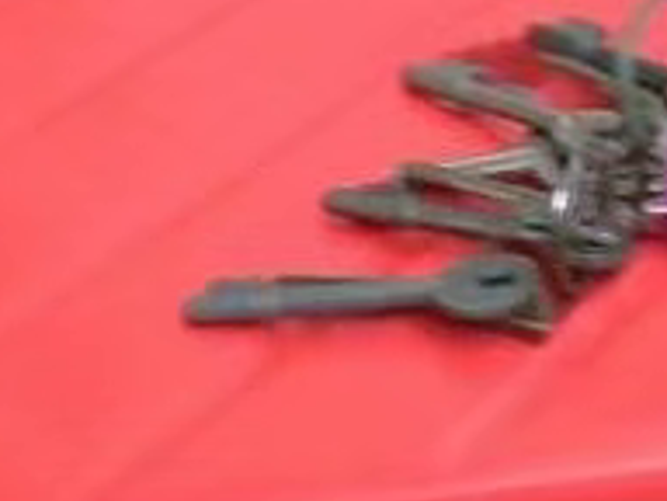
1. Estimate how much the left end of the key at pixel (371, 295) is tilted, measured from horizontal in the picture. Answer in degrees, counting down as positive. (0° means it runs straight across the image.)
2
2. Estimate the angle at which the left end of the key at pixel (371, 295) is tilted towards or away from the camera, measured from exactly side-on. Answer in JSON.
{"direction": "away", "degrees": 3}
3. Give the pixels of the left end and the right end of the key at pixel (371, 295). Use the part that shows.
(185, 302) and (553, 288)
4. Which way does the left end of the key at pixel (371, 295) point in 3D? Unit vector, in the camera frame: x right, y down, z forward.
[-1.00, 0.05, 0.08]
